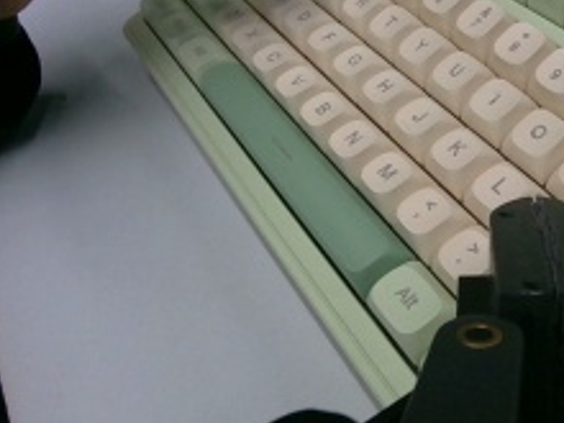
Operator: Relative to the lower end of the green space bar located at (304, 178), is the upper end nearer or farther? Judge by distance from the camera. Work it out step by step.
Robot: Ends: upper (210, 68); lower (390, 278)
Axis, lower to upper (right, down, forward): x=-0.42, y=-0.58, z=0.70
Result: farther
